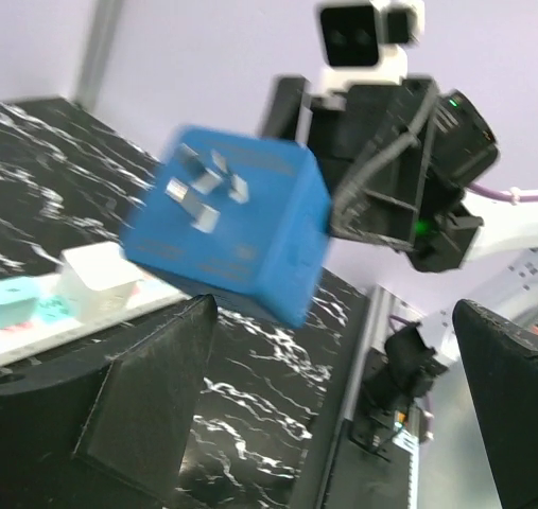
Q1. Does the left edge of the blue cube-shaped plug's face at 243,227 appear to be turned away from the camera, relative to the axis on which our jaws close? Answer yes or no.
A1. Yes.

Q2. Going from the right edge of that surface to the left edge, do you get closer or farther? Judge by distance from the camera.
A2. Farther.

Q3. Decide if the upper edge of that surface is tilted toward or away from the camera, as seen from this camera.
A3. Away.

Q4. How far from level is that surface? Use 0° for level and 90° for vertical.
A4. 55 deg.

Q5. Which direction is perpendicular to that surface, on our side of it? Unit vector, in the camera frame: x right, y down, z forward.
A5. (-0.33, -0.30, -0.90)

